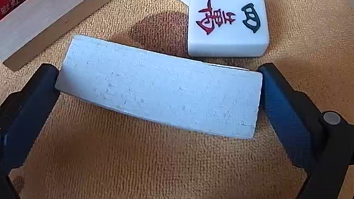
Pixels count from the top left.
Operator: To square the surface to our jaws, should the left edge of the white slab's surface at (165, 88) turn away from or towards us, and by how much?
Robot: turn it 7° towards us
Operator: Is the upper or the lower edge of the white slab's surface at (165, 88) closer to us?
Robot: the lower edge
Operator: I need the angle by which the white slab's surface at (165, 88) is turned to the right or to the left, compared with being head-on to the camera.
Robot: 5° to the left
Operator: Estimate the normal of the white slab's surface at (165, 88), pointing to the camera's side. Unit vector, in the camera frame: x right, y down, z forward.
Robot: [-0.05, -0.10, -0.99]
